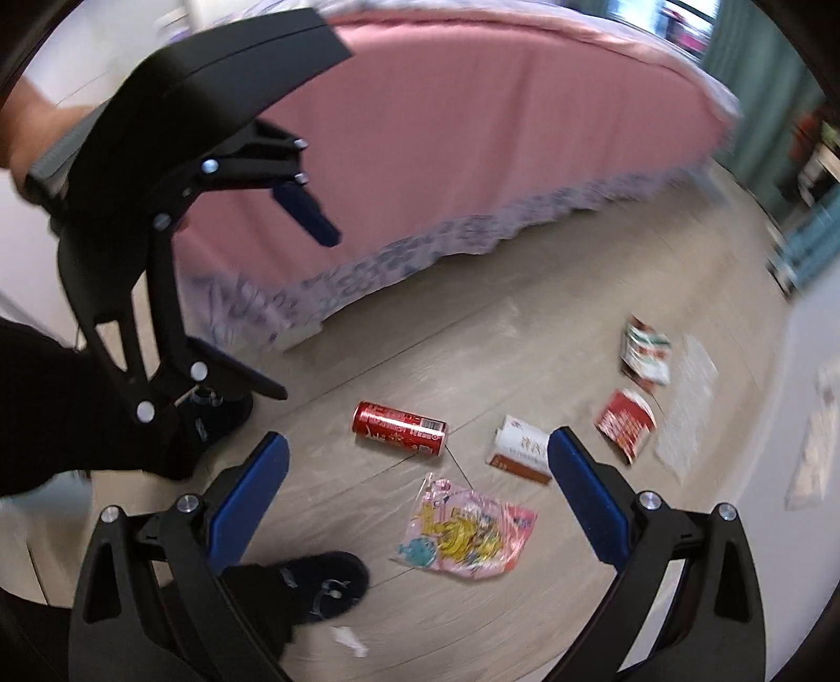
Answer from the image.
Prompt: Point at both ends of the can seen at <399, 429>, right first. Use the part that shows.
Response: <445, 441> and <353, 415>

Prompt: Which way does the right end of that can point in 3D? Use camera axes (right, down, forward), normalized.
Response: (0.96, 0.22, -0.17)

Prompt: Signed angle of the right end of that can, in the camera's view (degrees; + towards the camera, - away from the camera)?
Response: 10

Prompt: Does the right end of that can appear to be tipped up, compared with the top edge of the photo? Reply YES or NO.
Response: NO

